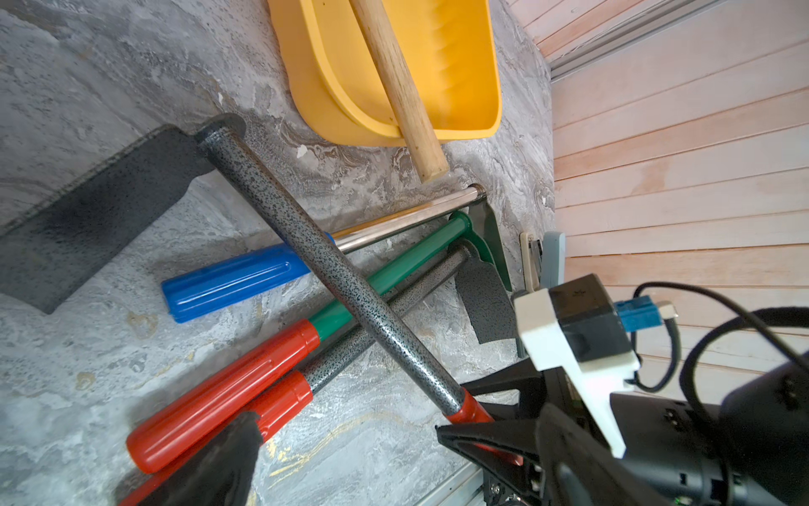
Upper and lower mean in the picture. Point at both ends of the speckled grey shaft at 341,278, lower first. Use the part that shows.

459,409 and 209,132

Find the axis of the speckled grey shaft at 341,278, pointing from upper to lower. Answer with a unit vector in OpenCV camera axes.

x=0.65, y=0.73, z=0.19

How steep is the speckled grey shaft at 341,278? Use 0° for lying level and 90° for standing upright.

16 degrees

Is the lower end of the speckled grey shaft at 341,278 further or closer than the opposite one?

Further

